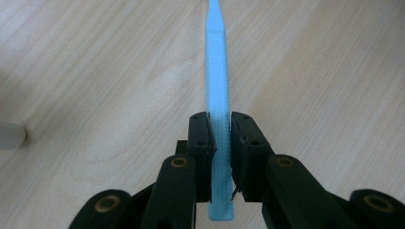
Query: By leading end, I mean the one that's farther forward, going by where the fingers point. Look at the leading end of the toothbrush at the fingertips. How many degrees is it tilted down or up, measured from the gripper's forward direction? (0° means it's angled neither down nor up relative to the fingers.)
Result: up by 56°
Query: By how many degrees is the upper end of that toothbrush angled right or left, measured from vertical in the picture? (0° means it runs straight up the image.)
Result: left by 4°
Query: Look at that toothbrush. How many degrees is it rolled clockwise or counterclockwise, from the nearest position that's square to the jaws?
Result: counterclockwise by 3°
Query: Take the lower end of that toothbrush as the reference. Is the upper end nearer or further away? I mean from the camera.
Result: further away
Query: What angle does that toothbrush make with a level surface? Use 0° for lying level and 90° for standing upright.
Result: 7°
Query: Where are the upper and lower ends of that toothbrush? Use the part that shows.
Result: column 212, row 0 and column 226, row 219
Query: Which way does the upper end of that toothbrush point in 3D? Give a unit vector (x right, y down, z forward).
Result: (-0.04, -0.96, 0.26)
